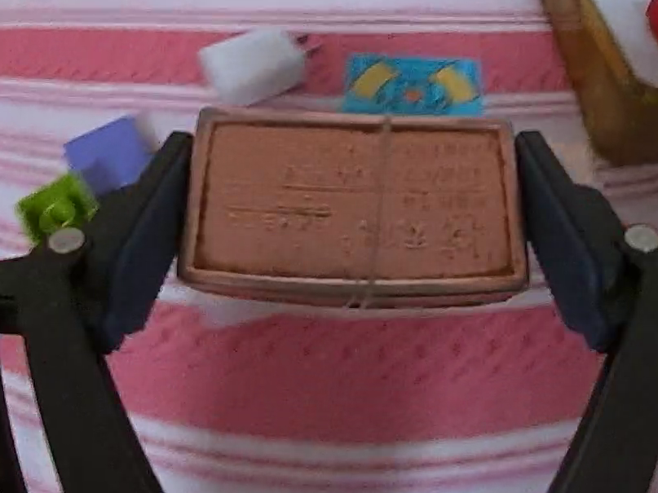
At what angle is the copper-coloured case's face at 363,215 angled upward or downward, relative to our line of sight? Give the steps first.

Normal (right, down, forward): x=0.00, y=-0.20, z=-0.98
Result: 15° up

